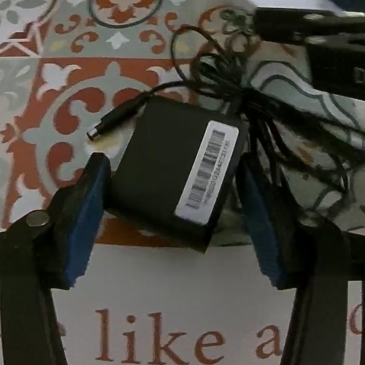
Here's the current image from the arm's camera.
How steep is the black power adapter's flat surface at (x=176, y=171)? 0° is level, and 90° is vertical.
8 degrees.
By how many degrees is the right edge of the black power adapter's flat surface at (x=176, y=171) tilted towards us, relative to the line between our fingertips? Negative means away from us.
8
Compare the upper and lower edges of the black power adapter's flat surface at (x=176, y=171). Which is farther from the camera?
Upper.
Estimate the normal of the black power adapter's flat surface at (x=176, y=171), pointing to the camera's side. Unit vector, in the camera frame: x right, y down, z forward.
[-0.10, -0.24, -0.97]
